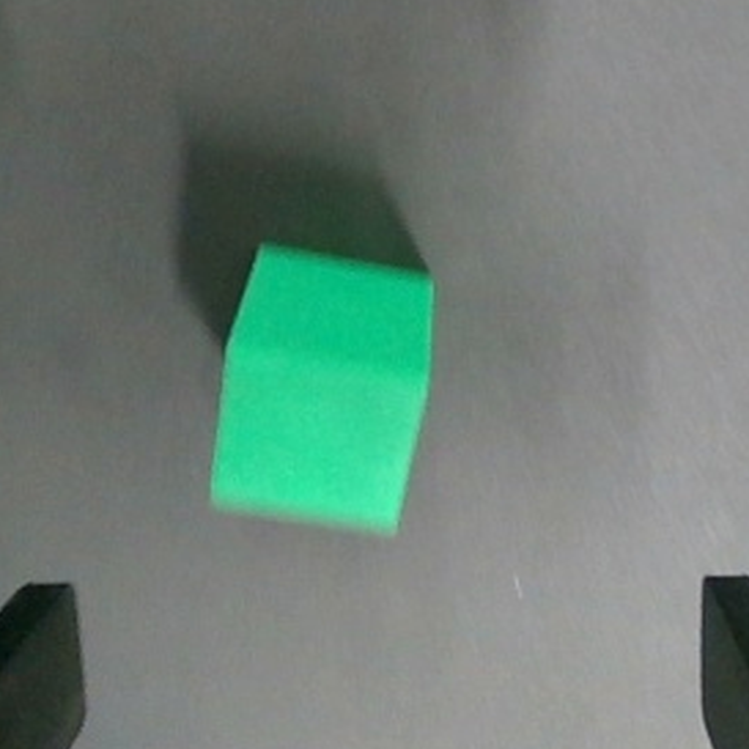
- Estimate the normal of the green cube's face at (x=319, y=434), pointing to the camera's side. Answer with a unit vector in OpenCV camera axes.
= [-0.08, 0.51, -0.86]
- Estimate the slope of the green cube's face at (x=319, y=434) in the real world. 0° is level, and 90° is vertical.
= 4 degrees
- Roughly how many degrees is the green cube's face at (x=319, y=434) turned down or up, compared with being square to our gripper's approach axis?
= 19 degrees down
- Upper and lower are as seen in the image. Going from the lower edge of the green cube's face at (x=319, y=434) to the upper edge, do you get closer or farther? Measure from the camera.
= Closer
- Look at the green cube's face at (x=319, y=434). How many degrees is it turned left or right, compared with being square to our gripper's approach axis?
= 1 degree left
